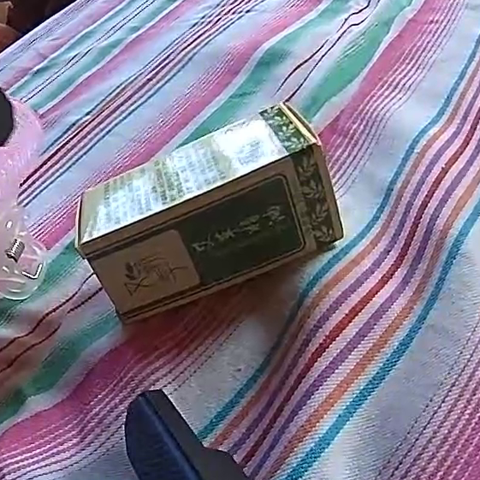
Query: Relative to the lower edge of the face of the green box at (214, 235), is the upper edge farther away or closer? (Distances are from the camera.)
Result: closer
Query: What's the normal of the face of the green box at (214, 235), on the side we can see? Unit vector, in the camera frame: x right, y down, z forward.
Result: [0.19, 0.52, -0.83]
